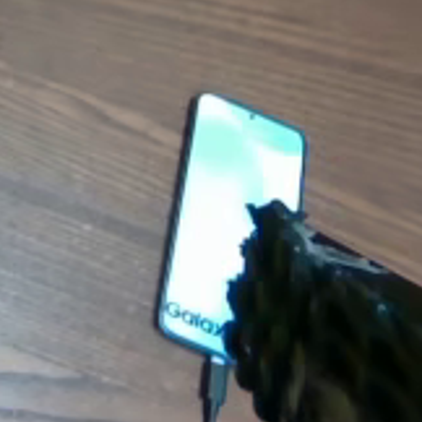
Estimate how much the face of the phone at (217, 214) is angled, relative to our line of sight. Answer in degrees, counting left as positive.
-31
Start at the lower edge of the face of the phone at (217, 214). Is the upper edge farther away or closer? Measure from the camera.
farther away
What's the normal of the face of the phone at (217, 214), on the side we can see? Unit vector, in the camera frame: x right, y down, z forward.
(0.49, -0.25, -0.83)
